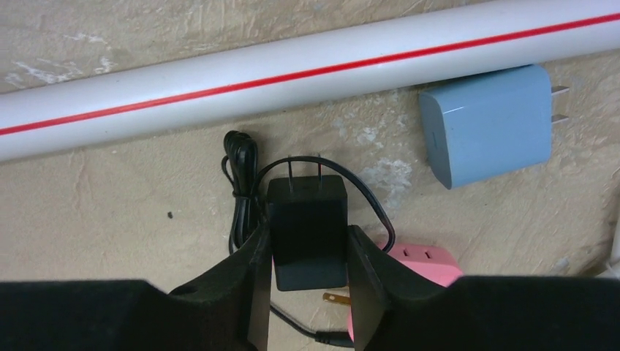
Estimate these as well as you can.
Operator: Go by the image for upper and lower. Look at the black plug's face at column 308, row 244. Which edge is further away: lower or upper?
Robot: The lower edge
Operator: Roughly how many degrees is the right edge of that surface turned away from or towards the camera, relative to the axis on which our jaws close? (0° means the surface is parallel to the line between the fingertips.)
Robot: Away from the camera by 3°
